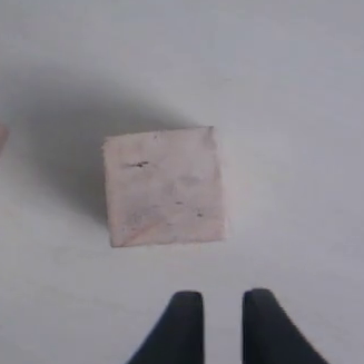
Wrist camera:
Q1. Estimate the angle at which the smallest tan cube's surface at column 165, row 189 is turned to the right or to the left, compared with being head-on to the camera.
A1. 11° left

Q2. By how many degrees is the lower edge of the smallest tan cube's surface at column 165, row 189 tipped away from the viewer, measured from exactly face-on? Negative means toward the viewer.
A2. -2

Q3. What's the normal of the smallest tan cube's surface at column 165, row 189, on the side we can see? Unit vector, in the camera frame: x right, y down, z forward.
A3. x=-0.15, y=-0.05, z=-0.99

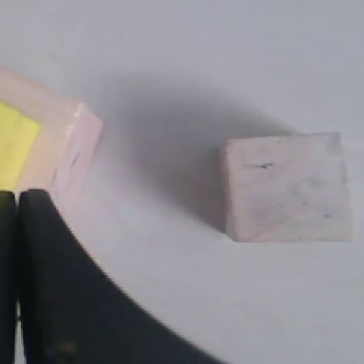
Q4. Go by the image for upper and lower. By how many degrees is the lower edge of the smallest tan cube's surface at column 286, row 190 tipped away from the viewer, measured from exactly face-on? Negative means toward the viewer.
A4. 1

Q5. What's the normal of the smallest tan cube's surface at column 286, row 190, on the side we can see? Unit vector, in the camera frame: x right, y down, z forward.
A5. x=0.00, y=0.01, z=-1.00

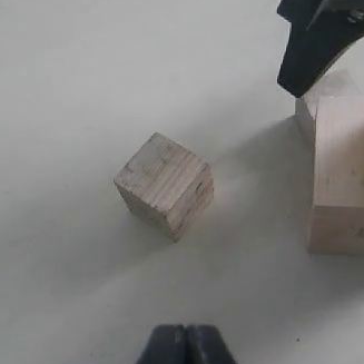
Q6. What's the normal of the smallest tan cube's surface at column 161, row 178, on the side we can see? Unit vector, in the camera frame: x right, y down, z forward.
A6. x=-0.14, y=-0.48, z=-0.86

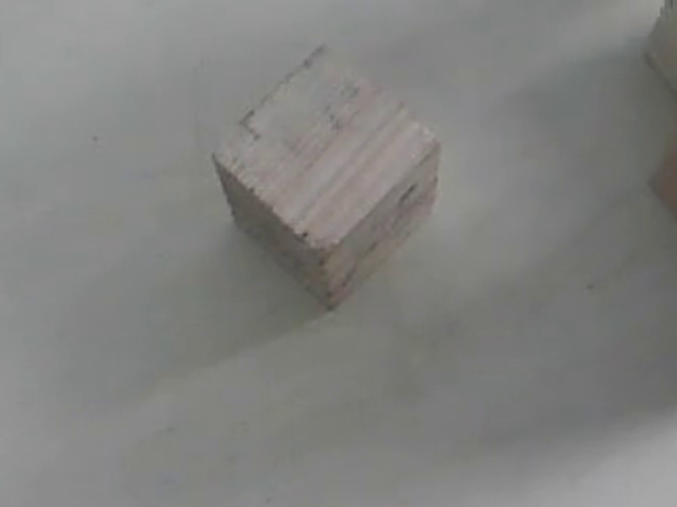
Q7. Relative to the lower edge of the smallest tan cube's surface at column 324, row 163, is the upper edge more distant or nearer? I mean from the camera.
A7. More distant

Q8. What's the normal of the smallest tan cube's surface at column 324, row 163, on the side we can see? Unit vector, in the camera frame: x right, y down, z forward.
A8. x=-0.04, y=-0.36, z=-0.93

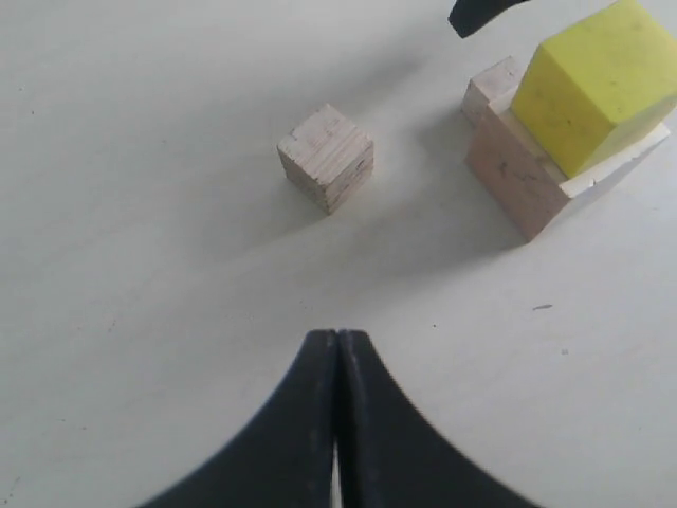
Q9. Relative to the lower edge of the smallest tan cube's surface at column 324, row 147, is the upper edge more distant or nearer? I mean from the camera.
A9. More distant

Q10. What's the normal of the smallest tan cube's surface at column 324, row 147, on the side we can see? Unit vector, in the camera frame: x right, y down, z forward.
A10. x=-0.05, y=-0.30, z=-0.95

